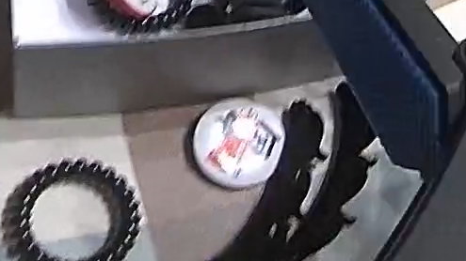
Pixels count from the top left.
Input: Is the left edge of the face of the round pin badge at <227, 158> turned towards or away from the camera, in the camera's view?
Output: towards the camera
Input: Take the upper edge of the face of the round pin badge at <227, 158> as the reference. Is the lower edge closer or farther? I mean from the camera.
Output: closer
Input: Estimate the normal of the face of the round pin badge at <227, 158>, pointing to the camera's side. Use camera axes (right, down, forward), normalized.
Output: x=0.35, y=-0.31, z=-0.89
